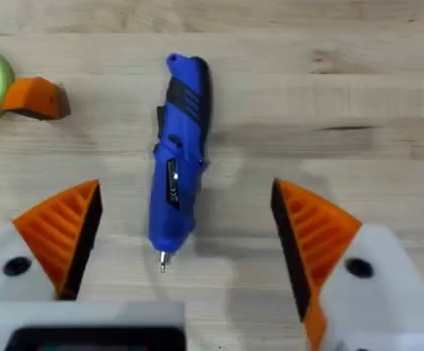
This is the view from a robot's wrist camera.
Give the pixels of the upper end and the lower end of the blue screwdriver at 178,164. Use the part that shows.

193,56 and 163,271

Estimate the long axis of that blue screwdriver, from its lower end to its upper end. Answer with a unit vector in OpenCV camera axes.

[0.14, -0.99, 0.02]

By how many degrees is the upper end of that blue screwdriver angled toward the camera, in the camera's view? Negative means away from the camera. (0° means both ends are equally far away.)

-2

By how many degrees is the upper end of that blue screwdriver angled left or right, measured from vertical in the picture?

Right by 8 degrees.

